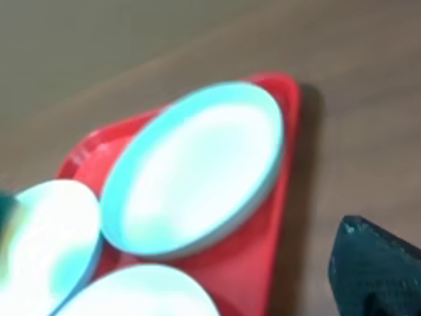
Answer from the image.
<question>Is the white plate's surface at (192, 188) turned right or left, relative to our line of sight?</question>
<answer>Left</answer>
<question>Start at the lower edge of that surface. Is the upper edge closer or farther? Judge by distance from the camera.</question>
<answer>Farther</answer>
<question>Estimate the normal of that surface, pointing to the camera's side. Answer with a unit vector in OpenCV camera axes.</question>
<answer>x=-0.54, y=-0.63, z=-0.56</answer>
